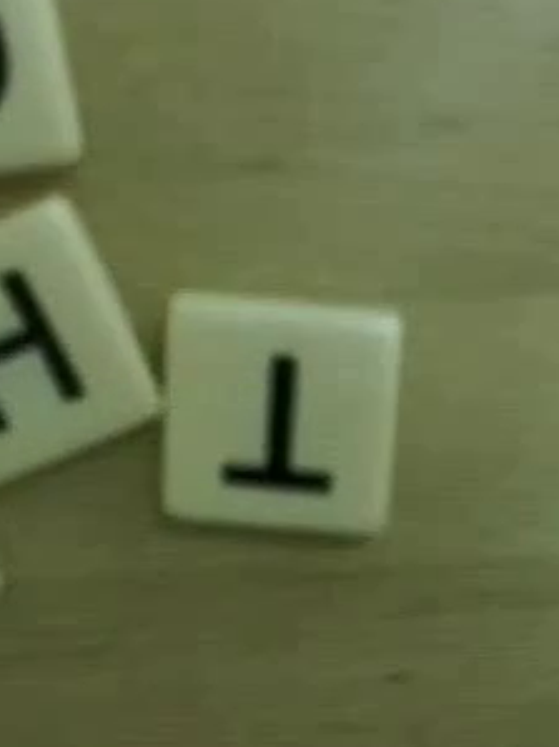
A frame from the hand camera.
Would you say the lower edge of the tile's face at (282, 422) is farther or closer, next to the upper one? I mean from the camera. Farther
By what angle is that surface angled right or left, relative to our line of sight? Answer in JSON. {"direction": "left", "degrees": 5}
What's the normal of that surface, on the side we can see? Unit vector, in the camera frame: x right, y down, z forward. [-0.09, 0.23, -0.97]
